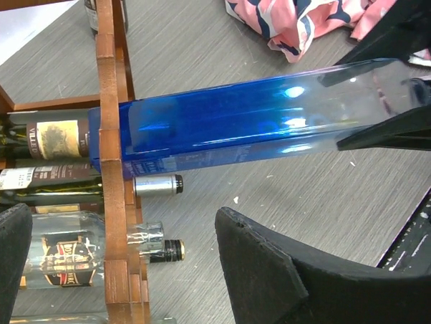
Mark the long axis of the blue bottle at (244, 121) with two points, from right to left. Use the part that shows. (421, 94) and (117, 141)
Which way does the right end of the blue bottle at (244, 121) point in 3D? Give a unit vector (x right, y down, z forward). (0.99, -0.13, 0.11)
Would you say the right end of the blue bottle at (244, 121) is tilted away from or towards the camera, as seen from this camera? Away.
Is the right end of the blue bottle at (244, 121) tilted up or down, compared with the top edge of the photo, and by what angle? 9 deg up.
